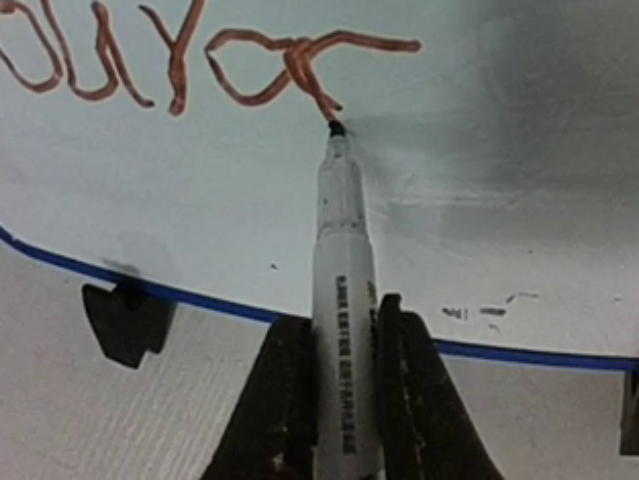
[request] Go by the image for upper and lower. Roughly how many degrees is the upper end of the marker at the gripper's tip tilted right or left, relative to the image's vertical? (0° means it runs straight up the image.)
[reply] Left by 2 degrees.
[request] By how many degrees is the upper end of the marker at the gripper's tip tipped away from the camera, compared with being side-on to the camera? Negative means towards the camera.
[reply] 47
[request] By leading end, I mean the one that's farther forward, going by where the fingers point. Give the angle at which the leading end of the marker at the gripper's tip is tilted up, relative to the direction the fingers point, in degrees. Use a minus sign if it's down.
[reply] -5
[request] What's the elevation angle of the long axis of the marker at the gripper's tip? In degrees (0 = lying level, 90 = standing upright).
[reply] 37 degrees.
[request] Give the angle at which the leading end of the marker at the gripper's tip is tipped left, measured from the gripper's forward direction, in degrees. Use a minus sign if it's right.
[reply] 1
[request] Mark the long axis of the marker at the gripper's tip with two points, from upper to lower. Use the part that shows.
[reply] (338, 121) and (350, 479)
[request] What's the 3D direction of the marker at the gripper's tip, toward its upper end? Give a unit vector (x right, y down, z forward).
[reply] (0.00, -0.67, 0.74)
